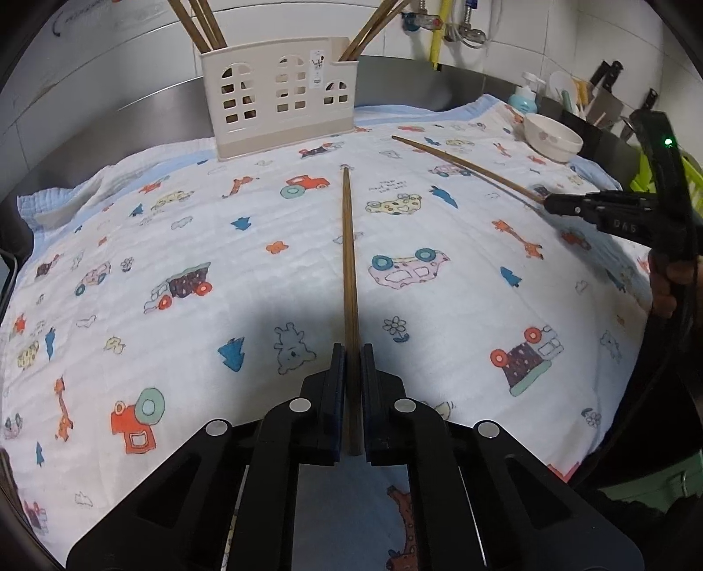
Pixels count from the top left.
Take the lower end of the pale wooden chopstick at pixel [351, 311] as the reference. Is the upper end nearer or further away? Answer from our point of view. Further away.
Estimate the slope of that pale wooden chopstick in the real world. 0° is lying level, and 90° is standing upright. 0 degrees.
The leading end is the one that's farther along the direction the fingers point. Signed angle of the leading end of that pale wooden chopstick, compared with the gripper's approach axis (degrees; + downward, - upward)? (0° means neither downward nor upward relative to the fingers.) -35
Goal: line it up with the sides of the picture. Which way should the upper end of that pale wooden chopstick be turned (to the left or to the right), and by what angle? Turn it 2 degrees to the right.
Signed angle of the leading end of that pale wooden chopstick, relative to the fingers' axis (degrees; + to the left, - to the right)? 2
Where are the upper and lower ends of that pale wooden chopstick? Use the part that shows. [345, 167] and [357, 455]
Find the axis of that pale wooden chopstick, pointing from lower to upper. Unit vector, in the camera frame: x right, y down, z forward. [-0.03, -0.77, 0.64]
